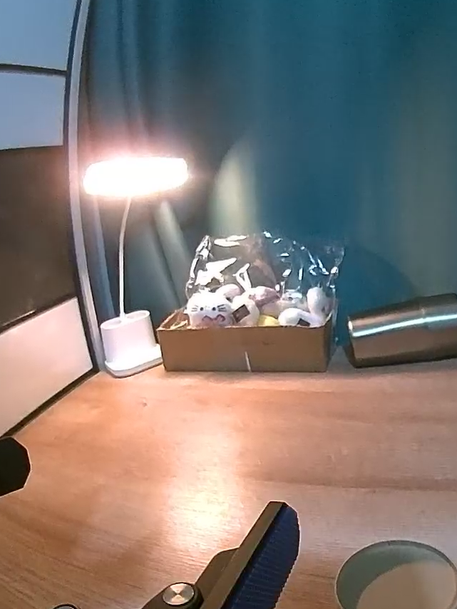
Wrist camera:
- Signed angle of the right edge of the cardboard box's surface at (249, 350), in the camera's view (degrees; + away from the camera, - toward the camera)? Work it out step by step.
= Normal (right, down, forward): (-0.38, 0.31, -0.87)
Result: -21
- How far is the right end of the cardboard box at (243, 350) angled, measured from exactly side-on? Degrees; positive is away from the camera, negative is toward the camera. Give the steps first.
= Ends: right (331, 351); left (156, 349)
Axis, left to right (right, down, forward): (0.92, 0.00, -0.40)
Result: -22
